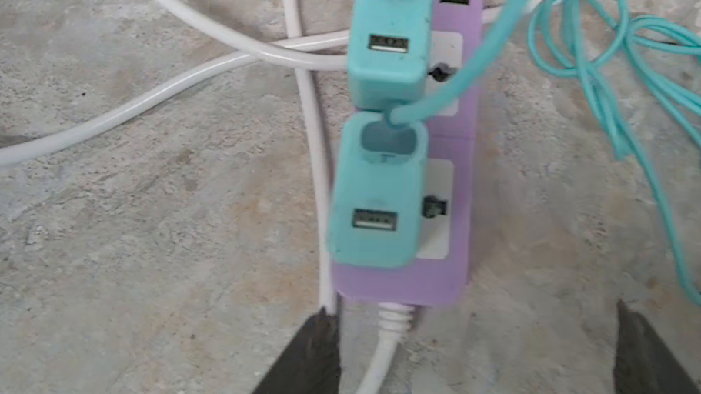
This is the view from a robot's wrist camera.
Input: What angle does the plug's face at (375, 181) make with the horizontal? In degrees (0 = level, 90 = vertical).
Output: 11°.
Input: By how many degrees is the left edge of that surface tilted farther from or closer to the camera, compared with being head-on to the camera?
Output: Farther by 3°.
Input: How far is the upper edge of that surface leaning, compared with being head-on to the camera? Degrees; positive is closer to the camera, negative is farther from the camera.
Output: -6
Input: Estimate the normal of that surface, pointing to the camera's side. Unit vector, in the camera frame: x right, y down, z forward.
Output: [-0.10, -0.07, -0.99]
